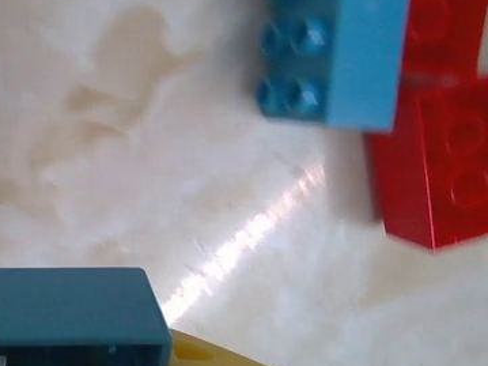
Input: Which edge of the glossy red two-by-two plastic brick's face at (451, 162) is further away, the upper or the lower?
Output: The lower edge
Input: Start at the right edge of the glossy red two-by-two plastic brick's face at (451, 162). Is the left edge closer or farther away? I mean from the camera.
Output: Closer
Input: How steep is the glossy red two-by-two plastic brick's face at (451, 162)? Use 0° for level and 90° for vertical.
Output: 2°
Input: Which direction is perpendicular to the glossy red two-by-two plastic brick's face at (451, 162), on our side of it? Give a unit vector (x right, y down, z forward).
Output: x=0.45, y=0.14, z=-0.88
